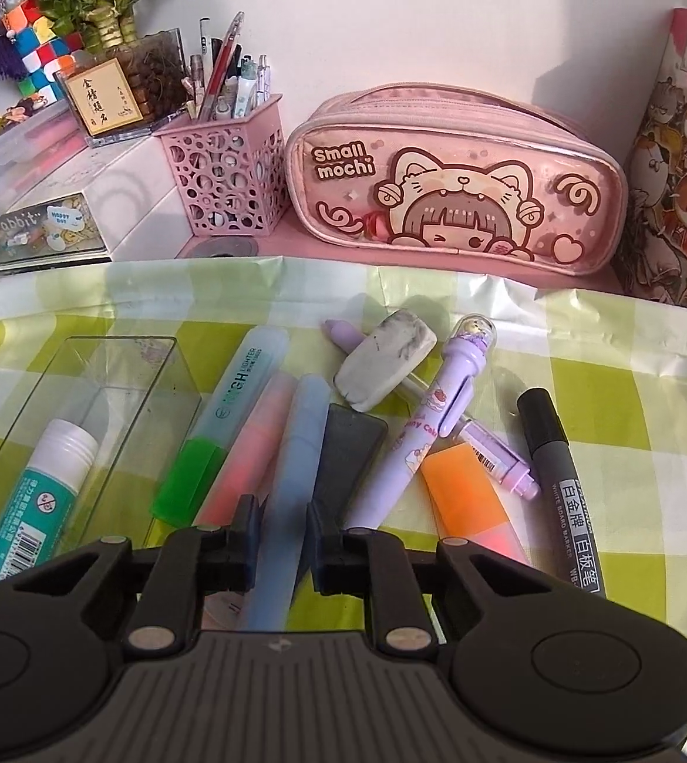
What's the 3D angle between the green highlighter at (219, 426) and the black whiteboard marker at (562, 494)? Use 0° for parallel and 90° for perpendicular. 20 degrees
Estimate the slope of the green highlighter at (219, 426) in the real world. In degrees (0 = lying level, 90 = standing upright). 2 degrees
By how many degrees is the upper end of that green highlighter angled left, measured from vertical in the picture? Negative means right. -28
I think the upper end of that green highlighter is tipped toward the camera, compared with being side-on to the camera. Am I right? No
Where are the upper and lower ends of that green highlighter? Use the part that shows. (273, 327) and (167, 525)
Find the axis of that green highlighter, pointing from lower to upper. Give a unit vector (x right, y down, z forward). (0.30, -0.76, 0.58)
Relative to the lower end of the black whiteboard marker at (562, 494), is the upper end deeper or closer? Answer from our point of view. Deeper
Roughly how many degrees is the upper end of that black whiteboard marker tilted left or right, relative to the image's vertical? 16 degrees left
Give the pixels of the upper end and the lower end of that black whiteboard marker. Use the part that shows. (527, 389) and (587, 602)
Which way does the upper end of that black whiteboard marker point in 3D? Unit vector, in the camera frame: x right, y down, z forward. (-0.04, -0.73, 0.68)
